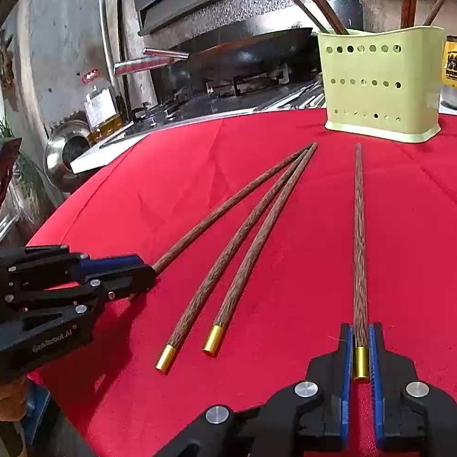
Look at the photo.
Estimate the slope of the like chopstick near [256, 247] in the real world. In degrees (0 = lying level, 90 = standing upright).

1°

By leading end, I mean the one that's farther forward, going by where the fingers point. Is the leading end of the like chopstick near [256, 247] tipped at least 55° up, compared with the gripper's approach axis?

no

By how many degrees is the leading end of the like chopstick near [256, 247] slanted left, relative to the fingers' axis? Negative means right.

-7

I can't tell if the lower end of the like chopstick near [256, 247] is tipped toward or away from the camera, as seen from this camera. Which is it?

toward

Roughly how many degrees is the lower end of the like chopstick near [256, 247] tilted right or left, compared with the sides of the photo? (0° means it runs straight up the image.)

27° left

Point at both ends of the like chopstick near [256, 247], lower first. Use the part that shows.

[208, 355] and [316, 143]

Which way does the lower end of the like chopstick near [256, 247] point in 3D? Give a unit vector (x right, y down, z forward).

x=-0.42, y=0.62, z=-0.66

